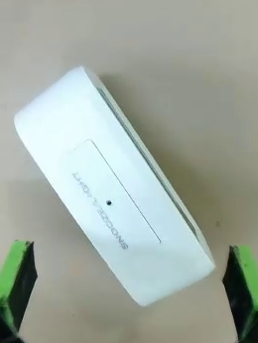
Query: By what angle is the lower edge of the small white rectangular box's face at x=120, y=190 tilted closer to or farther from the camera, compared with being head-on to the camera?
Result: Farther from the camera by 12 degrees.
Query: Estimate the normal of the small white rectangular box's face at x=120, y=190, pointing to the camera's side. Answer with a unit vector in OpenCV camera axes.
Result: x=-0.04, y=0.15, z=-0.99
